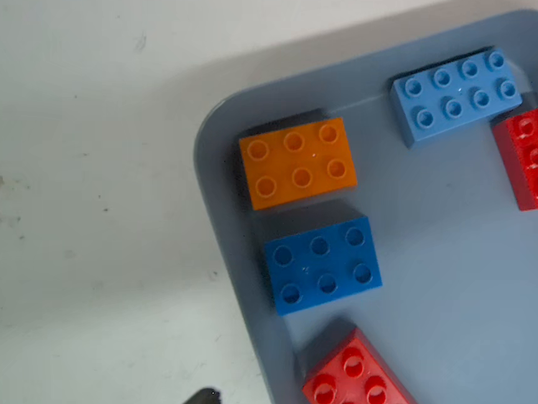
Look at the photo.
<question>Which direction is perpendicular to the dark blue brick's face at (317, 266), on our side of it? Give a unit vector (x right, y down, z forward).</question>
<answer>[-0.14, -0.02, -0.99]</answer>
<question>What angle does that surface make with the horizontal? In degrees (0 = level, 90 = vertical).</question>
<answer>3°</answer>
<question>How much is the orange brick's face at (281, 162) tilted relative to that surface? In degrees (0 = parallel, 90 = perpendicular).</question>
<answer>3°</answer>
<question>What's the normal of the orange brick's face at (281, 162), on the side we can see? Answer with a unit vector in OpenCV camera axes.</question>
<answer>[-0.12, -0.07, -0.99]</answer>
